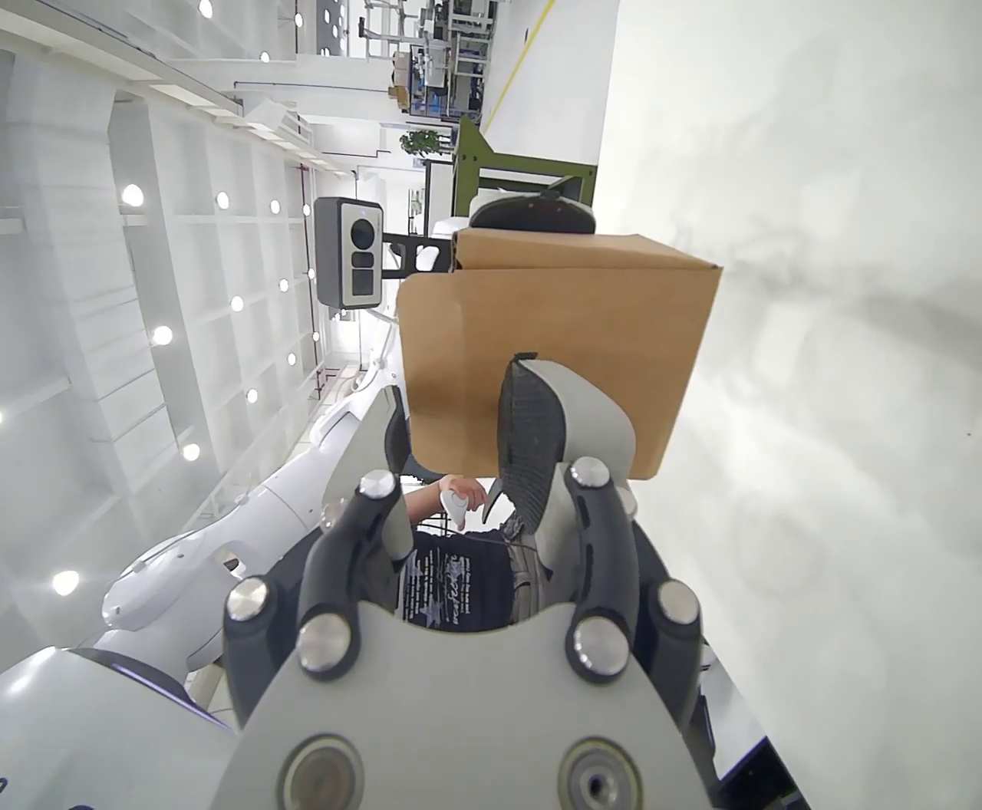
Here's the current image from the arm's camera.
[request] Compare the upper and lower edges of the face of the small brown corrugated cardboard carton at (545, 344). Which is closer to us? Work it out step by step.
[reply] Normal (right, down, forward): x=0.03, y=0.45, z=-0.89
Result: Upper.
